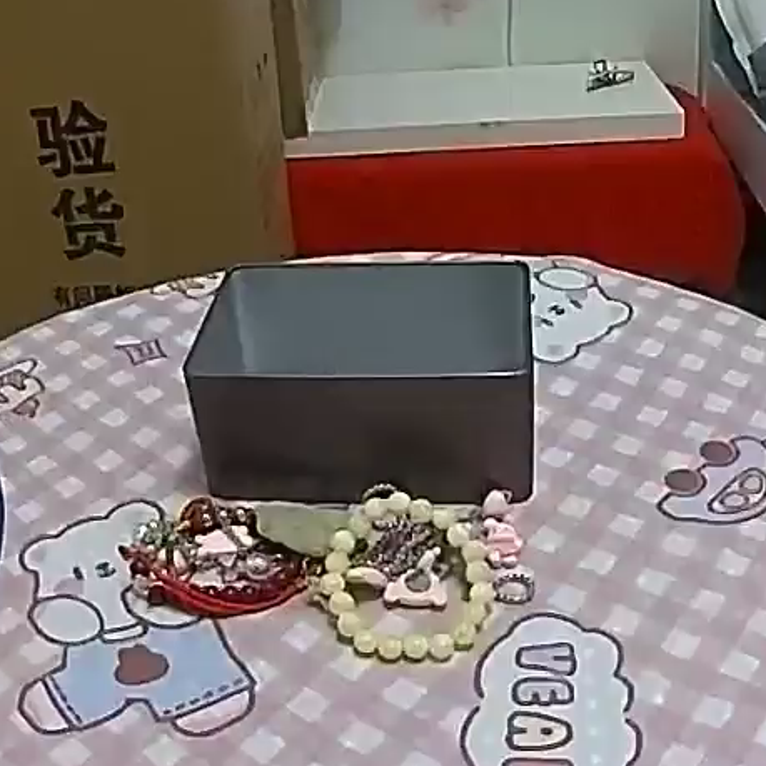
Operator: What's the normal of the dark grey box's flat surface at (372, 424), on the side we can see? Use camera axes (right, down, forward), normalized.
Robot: x=-0.09, y=0.57, z=-0.81
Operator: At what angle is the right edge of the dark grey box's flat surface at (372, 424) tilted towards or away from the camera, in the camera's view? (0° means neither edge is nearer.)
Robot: Towards the camera by 7°.
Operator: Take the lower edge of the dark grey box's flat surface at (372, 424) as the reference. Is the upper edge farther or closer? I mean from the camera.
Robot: Closer.
